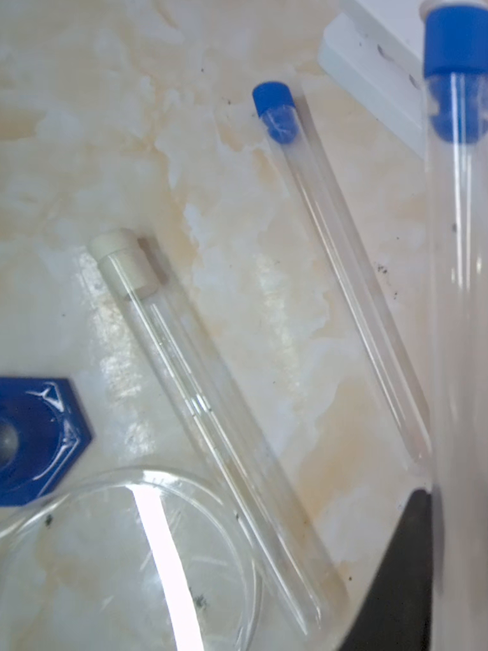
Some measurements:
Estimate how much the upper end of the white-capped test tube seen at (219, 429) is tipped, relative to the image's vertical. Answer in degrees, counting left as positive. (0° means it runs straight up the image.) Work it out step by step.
Ends: upper (105, 233); lower (334, 624)
Result: 31
